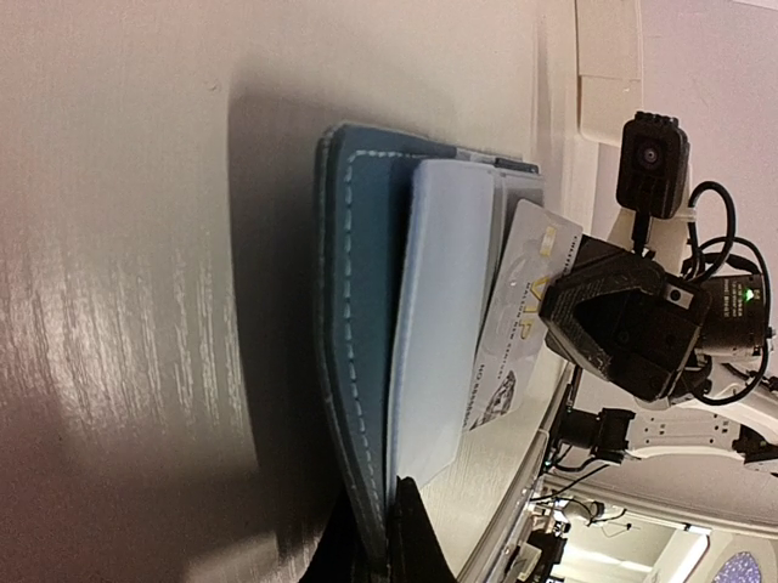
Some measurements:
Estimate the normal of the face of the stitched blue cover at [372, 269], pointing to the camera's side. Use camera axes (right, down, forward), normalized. x=0.87, y=0.13, z=-0.48
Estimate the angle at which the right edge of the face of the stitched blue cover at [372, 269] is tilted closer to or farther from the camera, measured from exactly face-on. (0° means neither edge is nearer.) Farther by 58 degrees.
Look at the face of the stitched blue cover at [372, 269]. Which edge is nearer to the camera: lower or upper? Upper.
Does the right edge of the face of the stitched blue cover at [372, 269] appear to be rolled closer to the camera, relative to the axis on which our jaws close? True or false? False.
